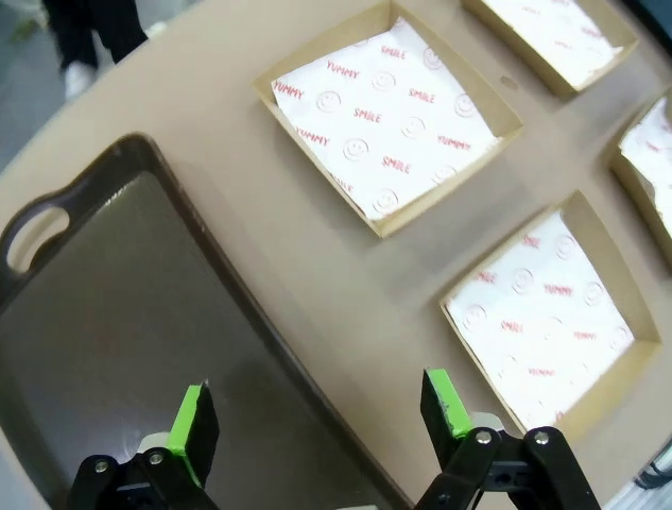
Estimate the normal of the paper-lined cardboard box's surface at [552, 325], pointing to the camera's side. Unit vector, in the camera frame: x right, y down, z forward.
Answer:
x=-0.04, y=-0.11, z=-0.99
